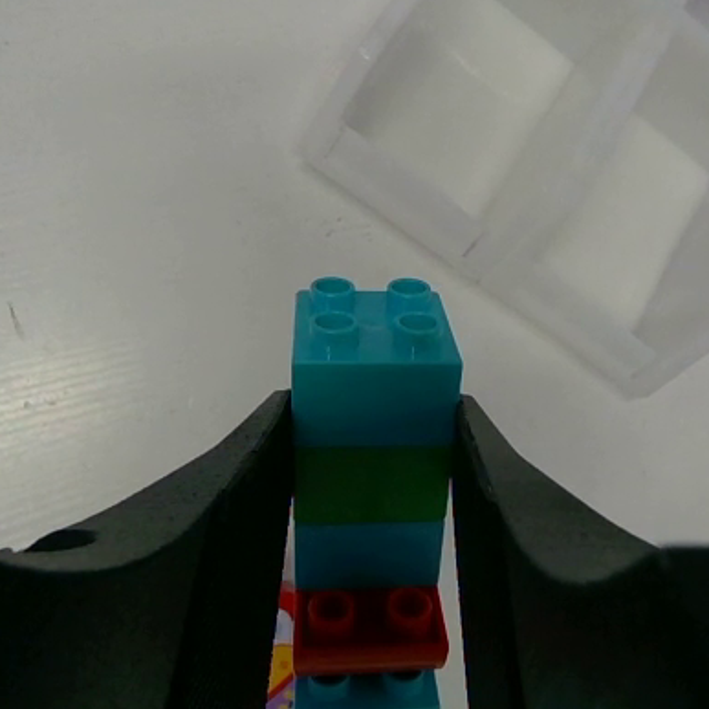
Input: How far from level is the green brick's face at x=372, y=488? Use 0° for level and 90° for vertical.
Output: 35 degrees
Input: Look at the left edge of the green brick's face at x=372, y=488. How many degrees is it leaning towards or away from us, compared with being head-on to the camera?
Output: towards us by 4 degrees
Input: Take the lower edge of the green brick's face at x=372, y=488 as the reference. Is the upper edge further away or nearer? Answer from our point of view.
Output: nearer
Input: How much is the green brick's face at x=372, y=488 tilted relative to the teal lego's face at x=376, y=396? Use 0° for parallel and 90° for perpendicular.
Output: 1 degree
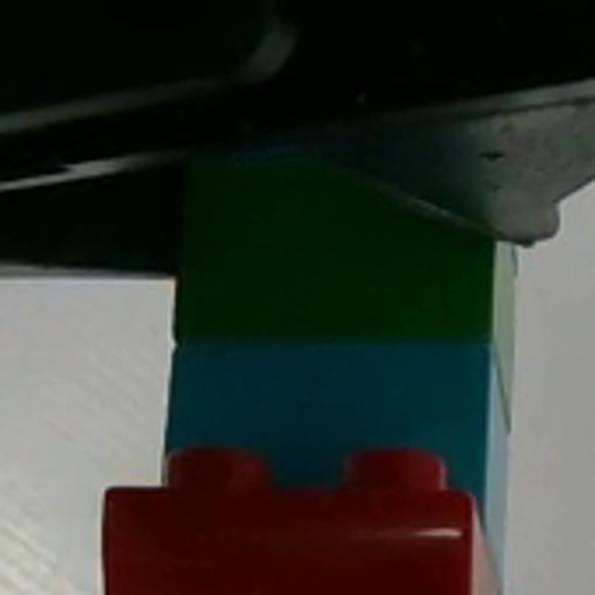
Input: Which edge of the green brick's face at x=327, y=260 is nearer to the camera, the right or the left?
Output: the right edge
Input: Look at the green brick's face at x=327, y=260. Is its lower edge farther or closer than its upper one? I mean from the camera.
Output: closer
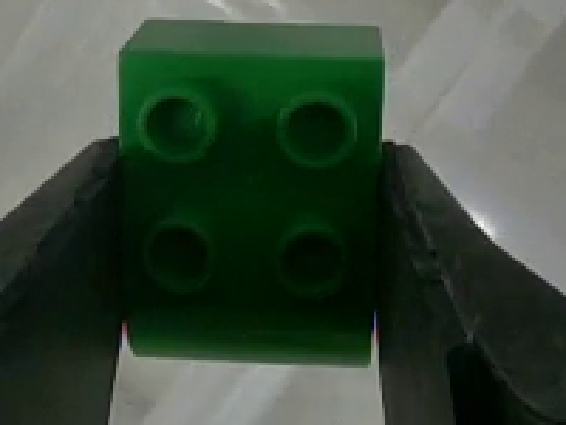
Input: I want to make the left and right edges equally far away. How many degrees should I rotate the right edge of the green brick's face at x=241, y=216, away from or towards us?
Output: turn it away from us by 6 degrees
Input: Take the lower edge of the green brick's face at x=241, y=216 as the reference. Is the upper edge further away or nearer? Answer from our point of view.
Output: nearer
